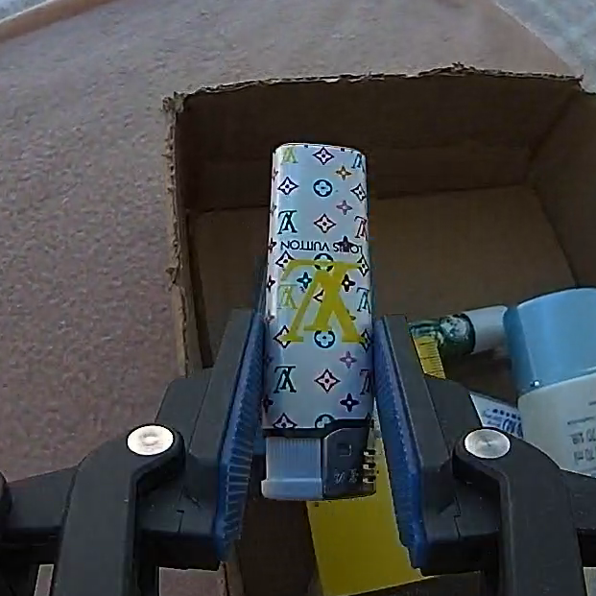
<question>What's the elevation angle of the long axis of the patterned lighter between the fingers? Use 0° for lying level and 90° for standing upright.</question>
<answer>6 degrees</answer>
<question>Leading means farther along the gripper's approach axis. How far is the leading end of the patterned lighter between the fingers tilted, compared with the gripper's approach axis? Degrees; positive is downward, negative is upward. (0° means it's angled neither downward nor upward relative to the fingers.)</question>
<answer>-44</answer>
